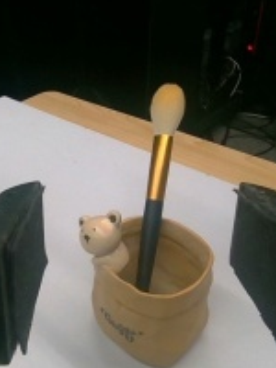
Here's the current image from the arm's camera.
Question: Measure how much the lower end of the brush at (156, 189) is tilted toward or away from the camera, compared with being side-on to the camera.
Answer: toward the camera by 2 degrees

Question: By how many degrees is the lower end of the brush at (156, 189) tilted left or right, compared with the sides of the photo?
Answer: left by 8 degrees

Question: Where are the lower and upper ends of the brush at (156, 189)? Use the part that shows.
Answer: (142, 291) and (170, 84)

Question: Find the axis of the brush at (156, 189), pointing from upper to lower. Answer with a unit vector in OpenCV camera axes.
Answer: [-0.13, 0.99, -0.03]

